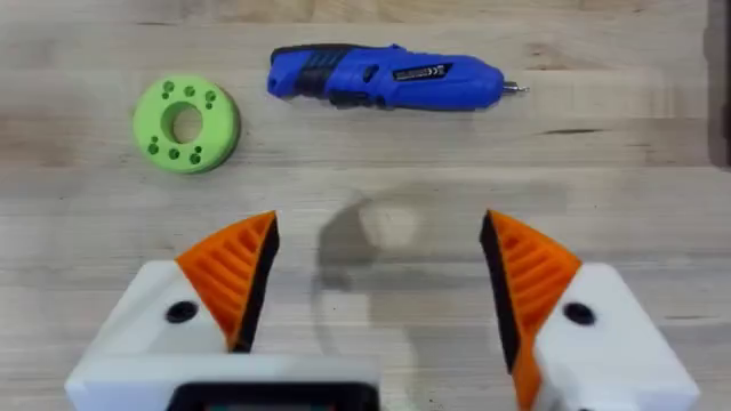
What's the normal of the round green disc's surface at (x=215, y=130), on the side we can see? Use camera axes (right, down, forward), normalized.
x=-0.03, y=-0.02, z=-1.00

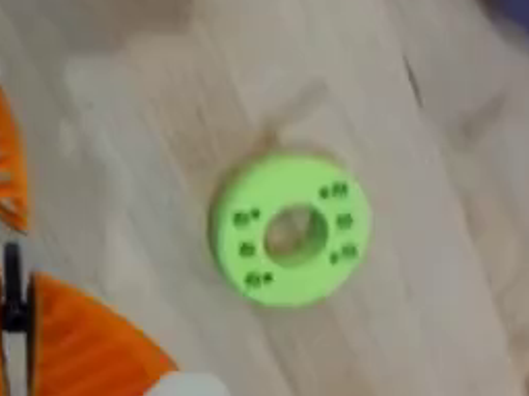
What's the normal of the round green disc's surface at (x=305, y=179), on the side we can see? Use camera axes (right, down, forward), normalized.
x=0.36, y=0.24, z=-0.90

